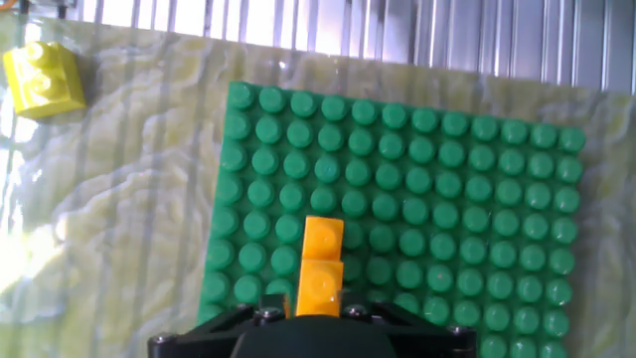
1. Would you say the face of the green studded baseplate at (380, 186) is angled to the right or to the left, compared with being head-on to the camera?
Right
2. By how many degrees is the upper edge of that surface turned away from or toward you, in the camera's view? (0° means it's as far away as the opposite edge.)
4° away
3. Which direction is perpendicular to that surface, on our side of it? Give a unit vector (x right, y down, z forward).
[0.10, -0.08, -0.99]
